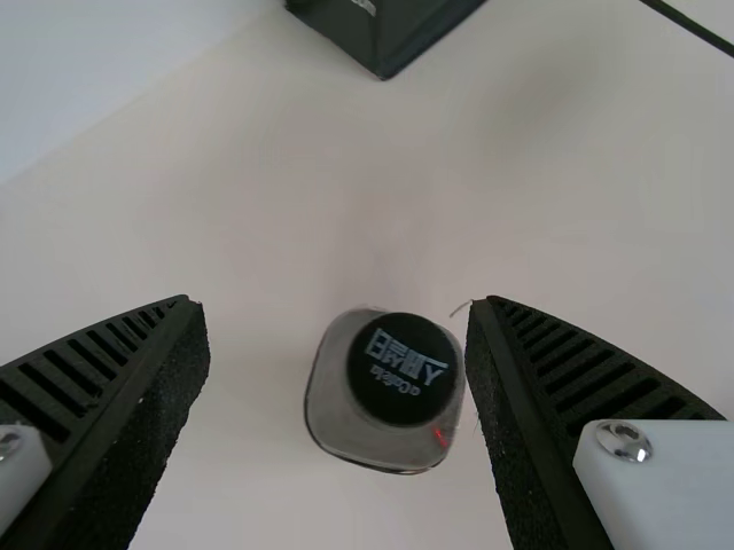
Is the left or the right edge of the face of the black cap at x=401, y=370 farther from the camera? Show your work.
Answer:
Normal (right, down, forward): x=0.10, y=-0.33, z=-0.94
Result: The right edge
